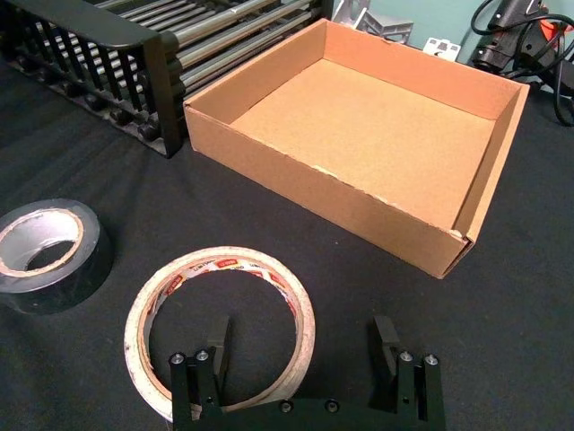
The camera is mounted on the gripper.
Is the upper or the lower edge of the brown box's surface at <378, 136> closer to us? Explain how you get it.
Normal (right, down, forward): x=0.06, y=-0.65, z=-0.76
Result: the lower edge
